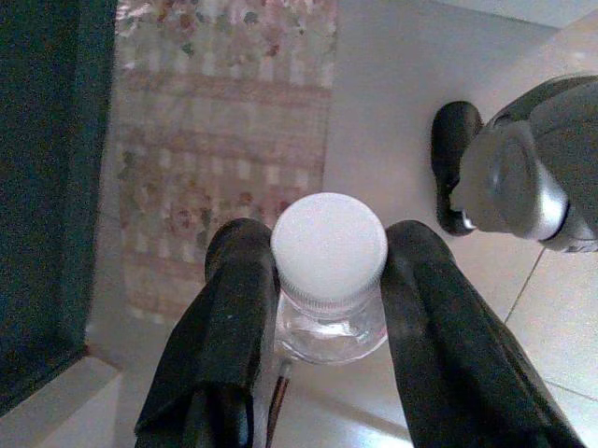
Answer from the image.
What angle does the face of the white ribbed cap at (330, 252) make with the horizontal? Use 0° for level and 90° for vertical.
33°
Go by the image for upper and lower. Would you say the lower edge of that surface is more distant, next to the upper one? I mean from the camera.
no
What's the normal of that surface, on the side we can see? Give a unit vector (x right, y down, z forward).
x=-0.07, y=-0.31, z=-0.95
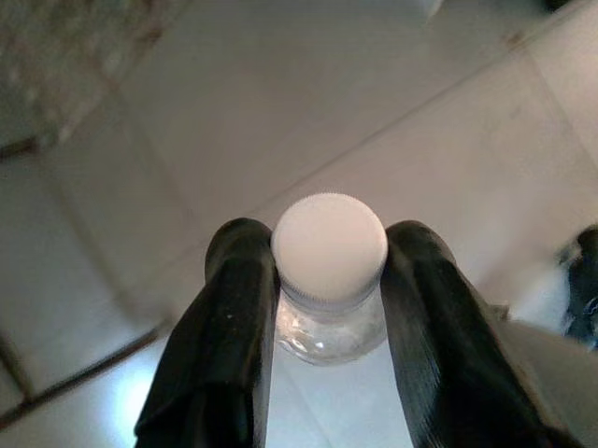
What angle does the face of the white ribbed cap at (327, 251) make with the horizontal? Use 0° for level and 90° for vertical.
32°
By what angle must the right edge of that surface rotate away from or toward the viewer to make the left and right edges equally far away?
0°
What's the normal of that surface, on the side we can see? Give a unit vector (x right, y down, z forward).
x=-0.07, y=-0.44, z=-0.90
